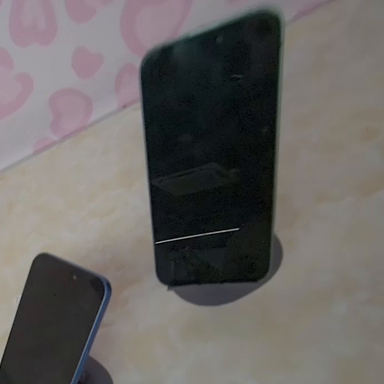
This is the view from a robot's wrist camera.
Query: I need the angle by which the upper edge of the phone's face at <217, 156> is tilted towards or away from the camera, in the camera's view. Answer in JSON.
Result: {"direction": "towards", "degrees": 11}
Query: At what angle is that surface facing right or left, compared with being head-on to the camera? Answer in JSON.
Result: {"direction": "left", "degrees": 3}
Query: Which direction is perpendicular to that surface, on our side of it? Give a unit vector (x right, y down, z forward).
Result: [-0.09, 0.25, -0.96]
